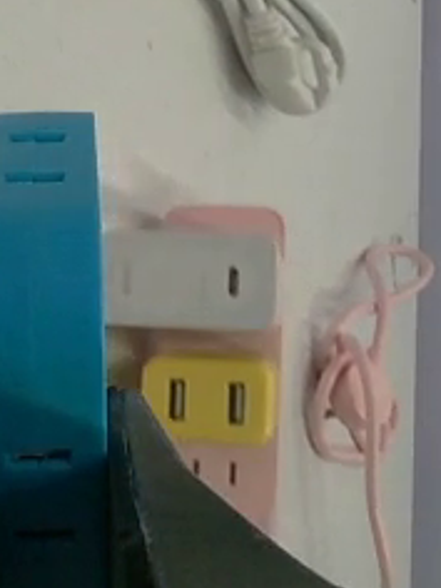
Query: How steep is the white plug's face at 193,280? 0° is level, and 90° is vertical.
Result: 70 degrees
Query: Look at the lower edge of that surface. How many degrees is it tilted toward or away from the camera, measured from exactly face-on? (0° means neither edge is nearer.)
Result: away from the camera by 2 degrees
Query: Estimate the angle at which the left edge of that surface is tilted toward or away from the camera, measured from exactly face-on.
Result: away from the camera by 4 degrees
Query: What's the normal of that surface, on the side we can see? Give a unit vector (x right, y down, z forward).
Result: x=-0.04, y=0.06, z=-1.00
